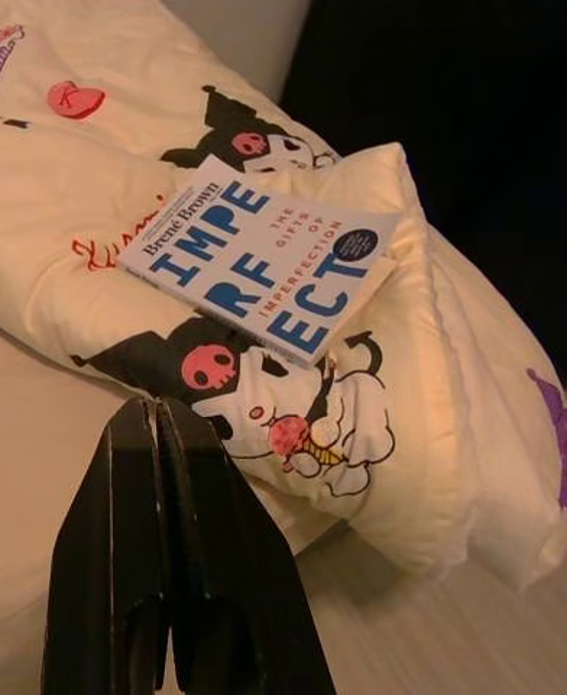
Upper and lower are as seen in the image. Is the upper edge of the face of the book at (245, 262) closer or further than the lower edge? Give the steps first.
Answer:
Normal (right, down, forward): x=0.02, y=-0.58, z=-0.81
Result: further
